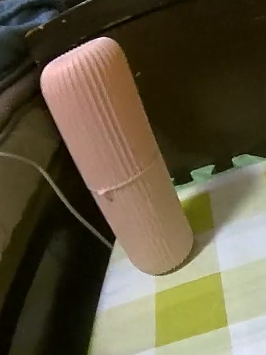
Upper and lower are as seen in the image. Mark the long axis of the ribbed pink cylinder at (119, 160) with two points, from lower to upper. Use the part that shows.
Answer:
(176, 270) and (70, 50)
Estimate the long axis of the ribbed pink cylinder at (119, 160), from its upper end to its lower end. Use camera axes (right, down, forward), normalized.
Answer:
[0.42, 0.80, 0.42]
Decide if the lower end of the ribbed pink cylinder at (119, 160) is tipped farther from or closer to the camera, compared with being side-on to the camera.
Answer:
farther
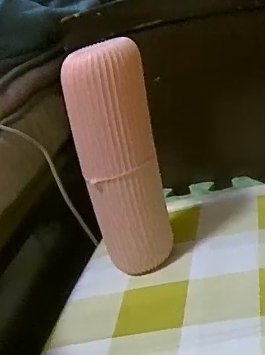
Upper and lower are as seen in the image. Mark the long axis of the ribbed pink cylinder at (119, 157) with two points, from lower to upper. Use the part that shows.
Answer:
(148, 273) and (100, 42)
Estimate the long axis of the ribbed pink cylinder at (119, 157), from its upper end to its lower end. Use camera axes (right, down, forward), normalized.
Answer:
[0.24, 0.89, 0.38]
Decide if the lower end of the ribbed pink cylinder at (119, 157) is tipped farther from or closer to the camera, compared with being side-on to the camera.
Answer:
farther
